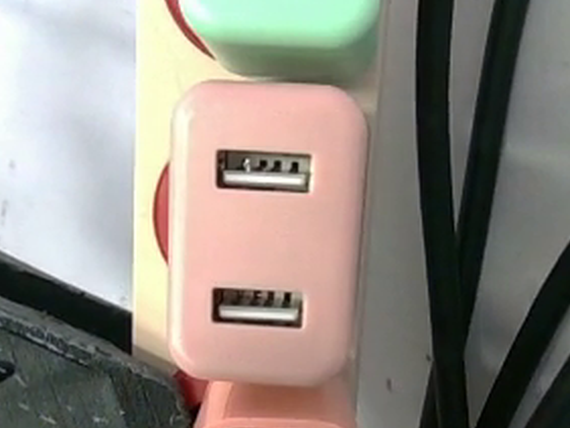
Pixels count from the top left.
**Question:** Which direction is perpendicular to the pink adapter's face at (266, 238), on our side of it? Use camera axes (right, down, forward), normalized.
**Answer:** (-0.03, 0.05, -1.00)

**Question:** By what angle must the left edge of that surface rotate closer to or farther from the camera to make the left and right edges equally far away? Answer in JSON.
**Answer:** {"turn": "closer", "degrees": 3}

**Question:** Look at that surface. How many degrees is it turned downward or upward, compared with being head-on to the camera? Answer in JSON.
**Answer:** {"direction": "down", "degrees": 5}

